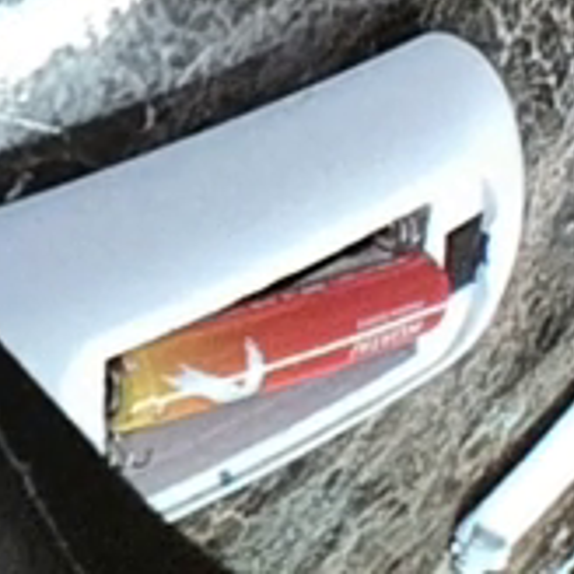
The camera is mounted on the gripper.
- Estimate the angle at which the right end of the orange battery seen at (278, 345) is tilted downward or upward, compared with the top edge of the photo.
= 18 degrees up
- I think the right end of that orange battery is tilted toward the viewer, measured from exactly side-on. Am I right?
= no
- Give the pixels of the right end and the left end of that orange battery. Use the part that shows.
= (450, 283) and (104, 396)
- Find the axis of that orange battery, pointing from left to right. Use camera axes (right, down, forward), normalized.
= (0.78, -0.21, 0.59)
